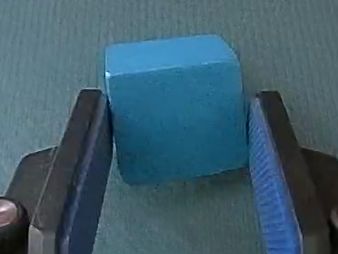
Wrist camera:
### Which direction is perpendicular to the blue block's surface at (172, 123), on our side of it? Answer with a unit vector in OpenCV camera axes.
x=0.07, y=0.35, z=-0.93

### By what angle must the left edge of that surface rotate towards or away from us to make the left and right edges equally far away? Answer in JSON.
{"turn": "away", "degrees": 4}

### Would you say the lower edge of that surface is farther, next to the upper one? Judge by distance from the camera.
Yep

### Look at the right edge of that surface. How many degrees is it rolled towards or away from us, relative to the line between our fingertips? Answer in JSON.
{"direction": "away", "degrees": 5}

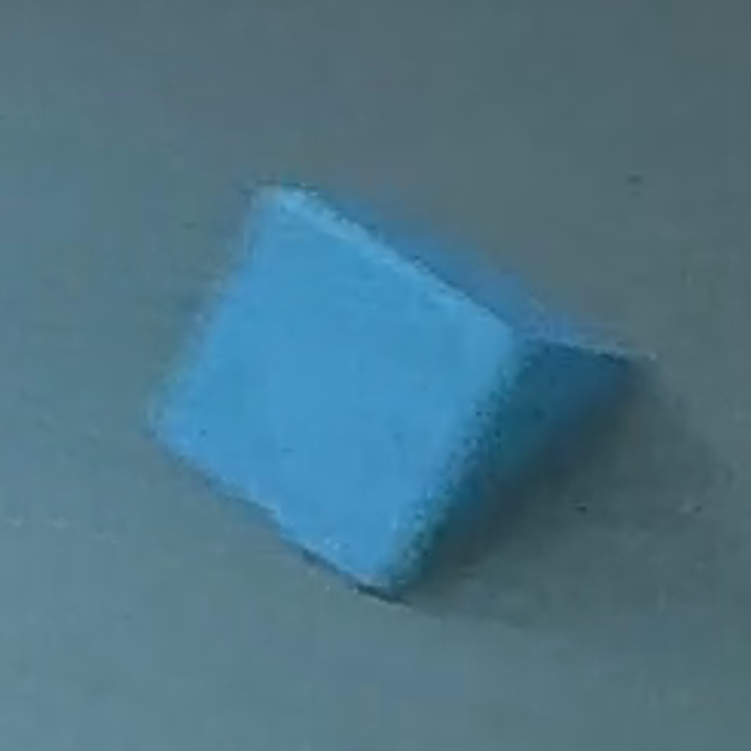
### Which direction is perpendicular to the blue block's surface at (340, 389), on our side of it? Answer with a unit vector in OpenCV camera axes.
x=-0.49, y=-0.03, z=-0.87

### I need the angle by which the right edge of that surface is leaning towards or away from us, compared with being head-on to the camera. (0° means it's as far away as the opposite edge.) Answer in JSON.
{"direction": "towards", "degrees": 31}

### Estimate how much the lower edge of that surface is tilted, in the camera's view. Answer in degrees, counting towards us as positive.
2

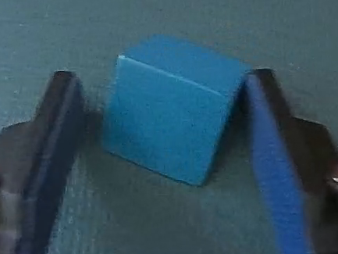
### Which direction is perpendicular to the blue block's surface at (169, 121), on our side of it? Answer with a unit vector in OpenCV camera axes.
x=-0.32, y=0.30, z=-0.90

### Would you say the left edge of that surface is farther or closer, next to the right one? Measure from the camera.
Farther

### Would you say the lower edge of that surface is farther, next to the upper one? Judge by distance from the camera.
Yep

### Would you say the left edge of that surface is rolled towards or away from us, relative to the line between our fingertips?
Away

